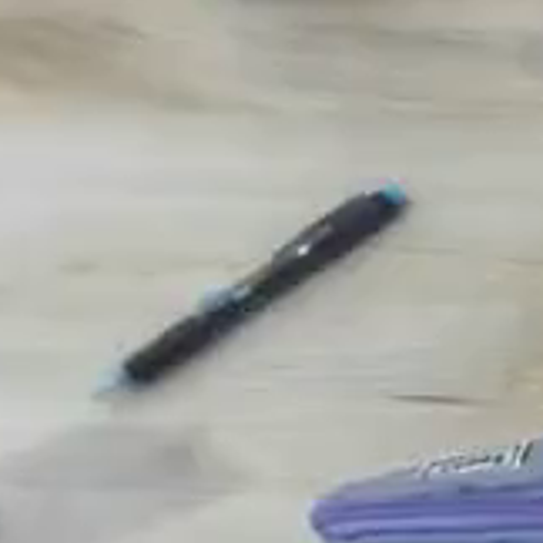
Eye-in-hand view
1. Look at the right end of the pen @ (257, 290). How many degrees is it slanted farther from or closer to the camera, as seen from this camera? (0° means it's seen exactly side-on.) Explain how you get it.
Ends: right (400, 192); left (102, 397)
Axis, left to right (right, down, forward): (0.78, -0.61, -0.09)
Result: 6 deg closer.
